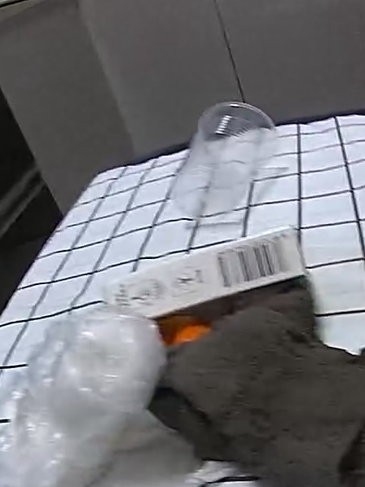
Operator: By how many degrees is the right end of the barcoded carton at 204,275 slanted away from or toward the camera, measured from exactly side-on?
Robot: 12° toward
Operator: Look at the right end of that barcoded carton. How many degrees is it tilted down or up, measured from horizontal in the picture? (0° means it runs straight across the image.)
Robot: 17° up
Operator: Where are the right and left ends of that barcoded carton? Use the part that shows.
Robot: 302,248 and 108,306
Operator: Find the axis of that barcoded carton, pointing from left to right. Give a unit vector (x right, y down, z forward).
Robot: (0.93, -0.29, -0.23)
